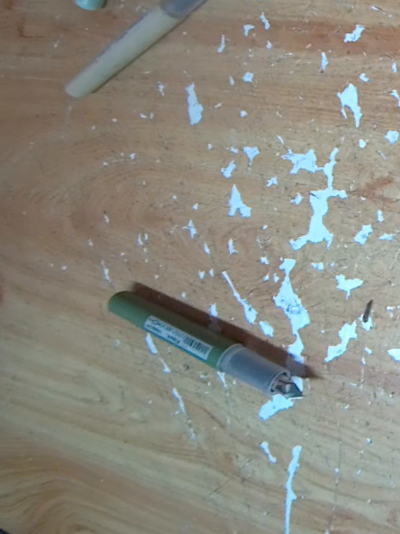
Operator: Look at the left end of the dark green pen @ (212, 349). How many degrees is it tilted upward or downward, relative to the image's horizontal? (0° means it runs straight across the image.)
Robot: up by 27 degrees
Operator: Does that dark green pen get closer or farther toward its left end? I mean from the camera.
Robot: farther
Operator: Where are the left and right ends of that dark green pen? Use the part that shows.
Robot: (111, 297) and (301, 395)
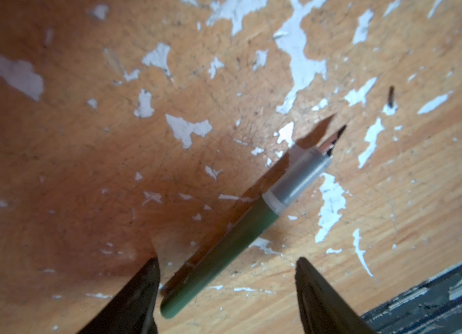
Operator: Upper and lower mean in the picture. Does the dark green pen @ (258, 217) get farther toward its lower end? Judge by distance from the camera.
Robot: yes
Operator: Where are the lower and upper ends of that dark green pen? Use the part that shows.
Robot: (162, 314) and (348, 127)
